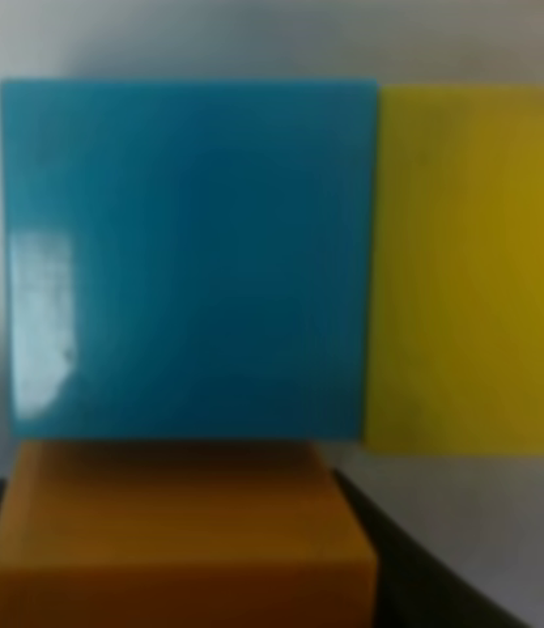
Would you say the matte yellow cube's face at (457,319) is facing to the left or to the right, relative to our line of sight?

right

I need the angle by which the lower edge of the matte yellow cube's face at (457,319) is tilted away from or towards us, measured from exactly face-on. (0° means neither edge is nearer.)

6° away

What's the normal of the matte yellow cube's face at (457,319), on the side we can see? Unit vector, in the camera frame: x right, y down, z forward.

[0.16, 0.10, -0.98]

